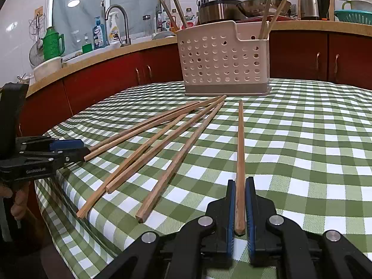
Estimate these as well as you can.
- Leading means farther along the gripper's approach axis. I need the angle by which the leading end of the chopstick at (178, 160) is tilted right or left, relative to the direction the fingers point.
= 10° right.
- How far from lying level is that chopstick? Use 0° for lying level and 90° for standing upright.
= 1°.
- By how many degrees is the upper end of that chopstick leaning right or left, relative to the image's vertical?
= 35° right.
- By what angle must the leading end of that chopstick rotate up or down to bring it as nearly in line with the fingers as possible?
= Turn it 15° down.
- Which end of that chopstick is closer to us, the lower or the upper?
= The lower end.
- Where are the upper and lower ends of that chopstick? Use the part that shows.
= (223, 100) and (137, 221)
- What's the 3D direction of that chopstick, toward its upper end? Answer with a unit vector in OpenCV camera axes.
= x=0.40, y=-0.49, z=0.77
